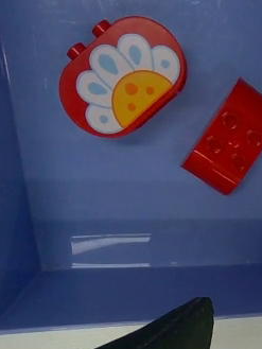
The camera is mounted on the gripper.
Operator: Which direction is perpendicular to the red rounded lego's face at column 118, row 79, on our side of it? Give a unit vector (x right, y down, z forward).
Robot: (-0.15, 0.16, -0.98)
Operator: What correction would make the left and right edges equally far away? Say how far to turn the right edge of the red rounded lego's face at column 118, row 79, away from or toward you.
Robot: Turn it 9 deg away from me.
